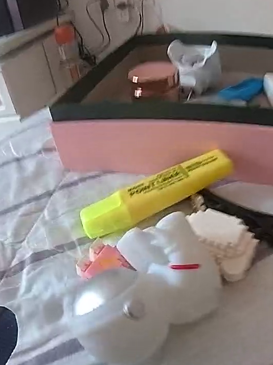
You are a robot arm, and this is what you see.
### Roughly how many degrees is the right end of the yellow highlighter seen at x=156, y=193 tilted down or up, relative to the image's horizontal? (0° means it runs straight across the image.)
28° up

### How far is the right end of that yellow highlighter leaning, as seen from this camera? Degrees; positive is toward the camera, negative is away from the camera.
-9

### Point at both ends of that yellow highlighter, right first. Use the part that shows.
x=229, y=156 and x=83, y=231

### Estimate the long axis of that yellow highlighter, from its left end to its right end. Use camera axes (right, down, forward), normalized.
x=0.88, y=-0.46, z=0.10

